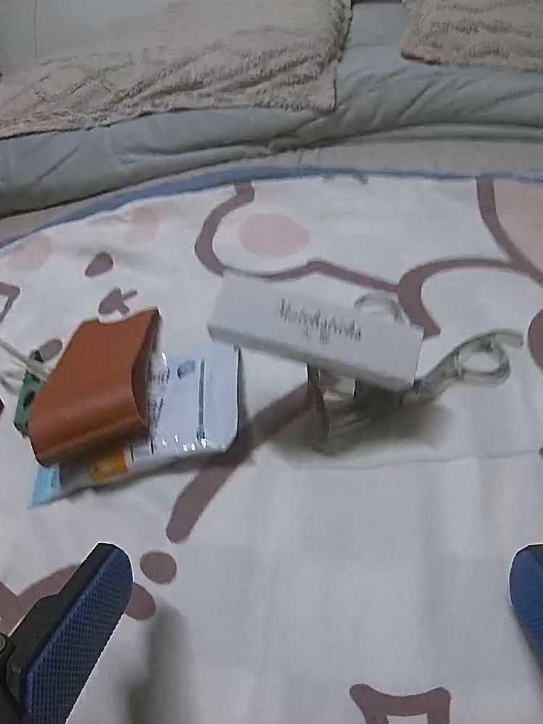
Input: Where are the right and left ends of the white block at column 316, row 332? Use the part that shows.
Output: column 417, row 367 and column 214, row 300
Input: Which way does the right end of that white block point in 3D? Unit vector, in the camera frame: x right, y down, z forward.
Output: (0.95, 0.30, -0.02)
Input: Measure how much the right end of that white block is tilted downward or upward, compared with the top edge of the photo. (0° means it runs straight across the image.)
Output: Downward by 18 deg.
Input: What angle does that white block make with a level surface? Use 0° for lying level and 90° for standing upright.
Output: 24 deg.
